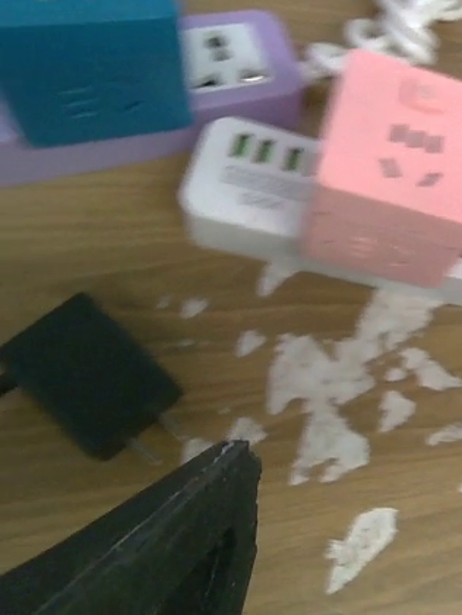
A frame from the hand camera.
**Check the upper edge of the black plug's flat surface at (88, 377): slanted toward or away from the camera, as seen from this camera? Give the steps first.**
Normal (right, down, forward): (-0.03, -0.31, -0.95)
Result: away

